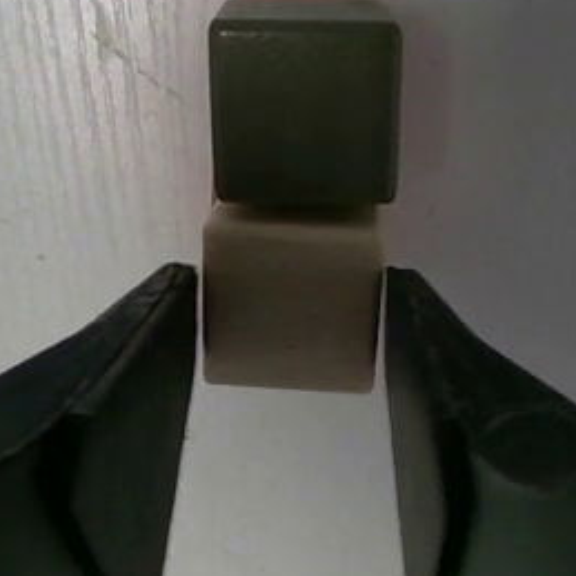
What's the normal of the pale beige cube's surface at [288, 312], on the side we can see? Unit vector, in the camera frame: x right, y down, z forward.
x=-0.06, y=0.47, z=-0.88

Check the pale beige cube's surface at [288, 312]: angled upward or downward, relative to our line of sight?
Down

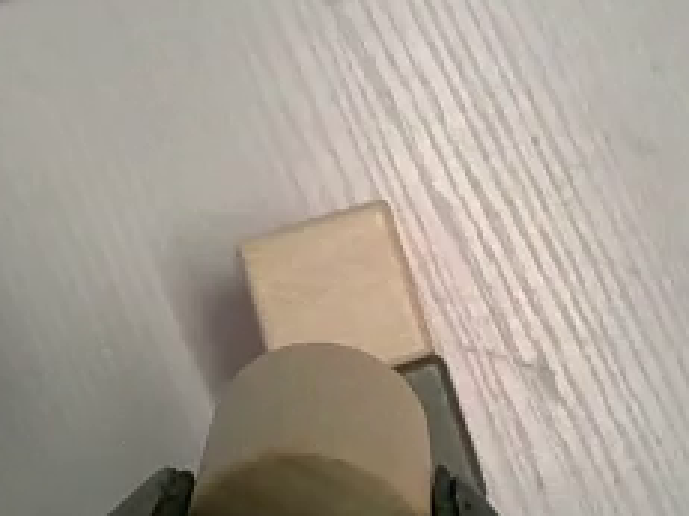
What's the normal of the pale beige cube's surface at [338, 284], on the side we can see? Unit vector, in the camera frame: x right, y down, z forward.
x=0.10, y=-0.08, z=-0.99

